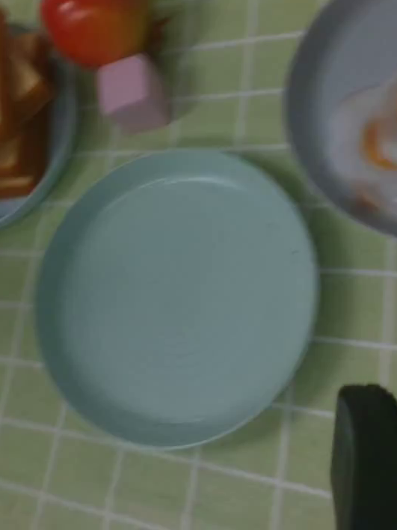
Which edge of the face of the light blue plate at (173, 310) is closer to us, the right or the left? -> Right.
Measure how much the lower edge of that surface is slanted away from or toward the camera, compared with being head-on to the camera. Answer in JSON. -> {"direction": "toward", "degrees": 16}
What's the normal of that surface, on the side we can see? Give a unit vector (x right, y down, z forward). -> (-0.41, -0.30, -0.86)
